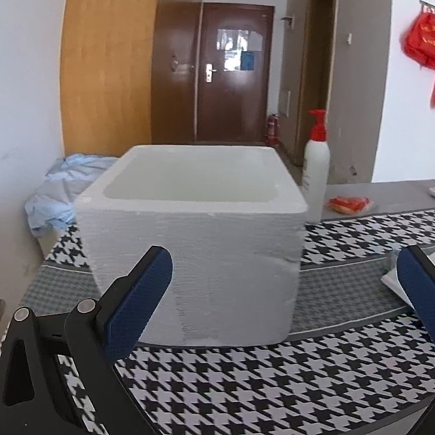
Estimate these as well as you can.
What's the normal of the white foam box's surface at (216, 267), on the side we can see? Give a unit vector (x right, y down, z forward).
[-0.01, 0.50, -0.87]
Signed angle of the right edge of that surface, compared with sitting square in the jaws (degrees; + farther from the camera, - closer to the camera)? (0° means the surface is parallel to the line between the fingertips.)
11
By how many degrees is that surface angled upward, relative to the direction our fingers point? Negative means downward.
-5
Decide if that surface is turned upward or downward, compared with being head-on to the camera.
Downward
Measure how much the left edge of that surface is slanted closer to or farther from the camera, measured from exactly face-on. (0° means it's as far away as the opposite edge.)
0 degrees
